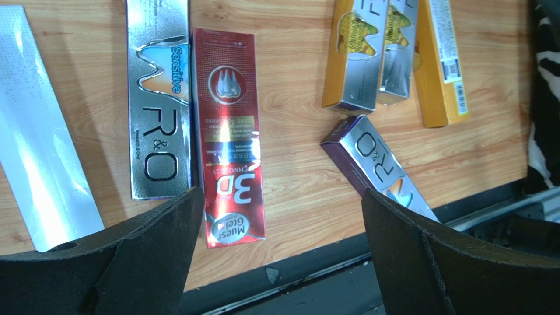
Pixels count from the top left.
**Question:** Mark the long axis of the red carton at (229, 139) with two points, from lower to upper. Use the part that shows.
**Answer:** (237, 245) and (222, 28)

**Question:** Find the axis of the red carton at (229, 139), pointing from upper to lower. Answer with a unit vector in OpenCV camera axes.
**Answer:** (0.06, 1.00, 0.02)

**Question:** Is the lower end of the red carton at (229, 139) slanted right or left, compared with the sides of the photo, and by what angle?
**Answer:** Right by 4°.

